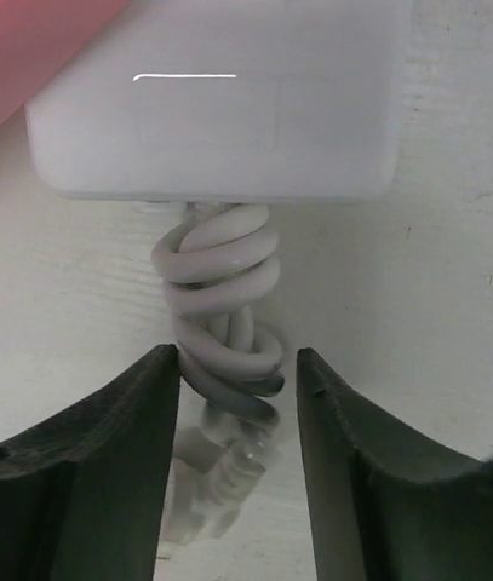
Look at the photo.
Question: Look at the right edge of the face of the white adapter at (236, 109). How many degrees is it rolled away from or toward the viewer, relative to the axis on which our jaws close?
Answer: toward by 2°

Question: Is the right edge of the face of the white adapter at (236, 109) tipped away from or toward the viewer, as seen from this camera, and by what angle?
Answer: toward by 4°

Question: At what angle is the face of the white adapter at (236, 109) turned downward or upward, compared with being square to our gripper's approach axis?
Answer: up by 27°

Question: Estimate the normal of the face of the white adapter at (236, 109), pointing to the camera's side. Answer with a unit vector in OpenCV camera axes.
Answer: (-0.05, 0.38, -0.92)

